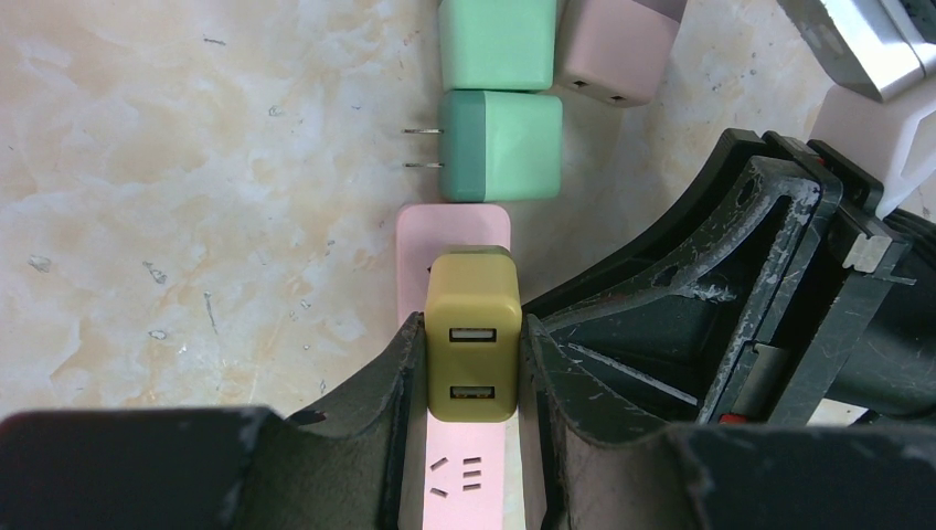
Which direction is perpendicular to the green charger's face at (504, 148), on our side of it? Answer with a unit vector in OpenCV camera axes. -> [0.25, 0.19, -0.95]
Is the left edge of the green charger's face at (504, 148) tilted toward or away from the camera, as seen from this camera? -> Toward the camera
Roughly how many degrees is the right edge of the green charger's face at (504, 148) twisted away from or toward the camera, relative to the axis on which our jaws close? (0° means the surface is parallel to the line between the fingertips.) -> 15° away from the camera
